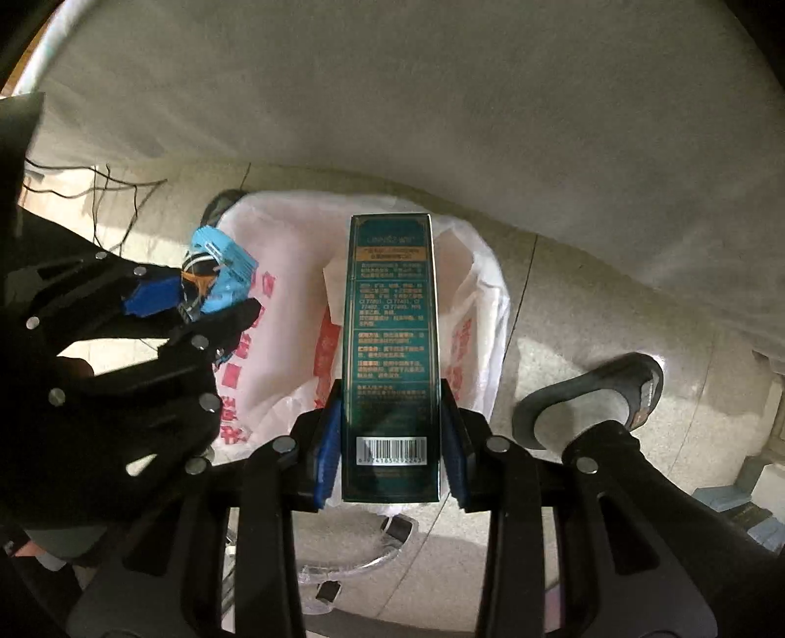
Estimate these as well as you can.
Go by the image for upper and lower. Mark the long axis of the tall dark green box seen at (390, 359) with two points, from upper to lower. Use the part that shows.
(392, 213) and (388, 503)
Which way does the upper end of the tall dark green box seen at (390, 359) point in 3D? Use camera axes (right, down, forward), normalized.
x=0.01, y=-0.95, z=0.32
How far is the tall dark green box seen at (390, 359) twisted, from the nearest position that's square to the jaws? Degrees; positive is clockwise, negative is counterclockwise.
1
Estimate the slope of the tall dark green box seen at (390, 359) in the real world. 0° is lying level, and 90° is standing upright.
20°
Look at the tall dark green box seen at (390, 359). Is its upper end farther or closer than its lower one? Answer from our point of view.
farther
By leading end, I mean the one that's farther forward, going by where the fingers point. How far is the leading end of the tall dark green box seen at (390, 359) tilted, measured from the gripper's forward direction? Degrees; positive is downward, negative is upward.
-56
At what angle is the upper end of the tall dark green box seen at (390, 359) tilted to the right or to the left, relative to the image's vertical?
to the right by 1°
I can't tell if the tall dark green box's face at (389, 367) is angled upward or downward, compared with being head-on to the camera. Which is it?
upward
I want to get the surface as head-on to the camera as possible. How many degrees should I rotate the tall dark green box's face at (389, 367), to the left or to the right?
0°
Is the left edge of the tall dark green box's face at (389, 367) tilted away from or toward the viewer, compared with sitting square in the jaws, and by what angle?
0°
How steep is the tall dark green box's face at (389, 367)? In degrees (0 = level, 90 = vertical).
21°
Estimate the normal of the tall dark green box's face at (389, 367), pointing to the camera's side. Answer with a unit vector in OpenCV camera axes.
x=0.01, y=-0.31, z=-0.95
